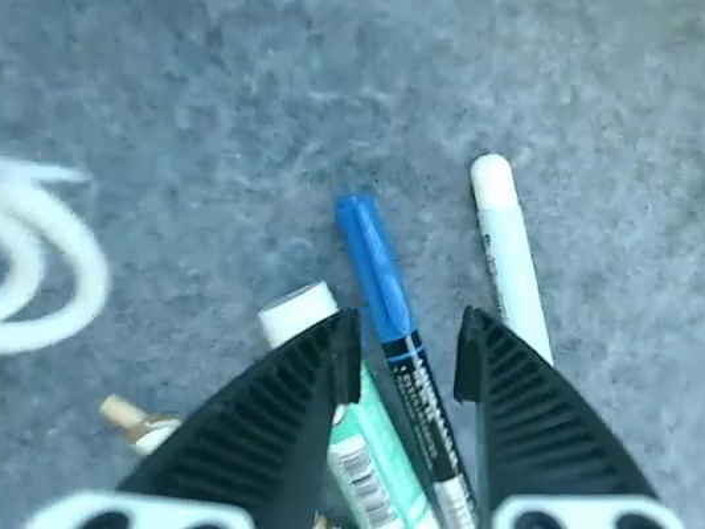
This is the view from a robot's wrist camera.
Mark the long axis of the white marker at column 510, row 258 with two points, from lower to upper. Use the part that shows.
column 536, row 366 and column 486, row 155
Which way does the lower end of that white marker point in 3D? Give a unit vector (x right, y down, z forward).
(0.22, 0.97, 0.02)
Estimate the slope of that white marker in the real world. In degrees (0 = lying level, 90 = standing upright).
4°
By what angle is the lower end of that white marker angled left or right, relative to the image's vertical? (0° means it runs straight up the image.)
right by 14°
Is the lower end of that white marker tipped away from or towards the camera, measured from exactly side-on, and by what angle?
away by 4°
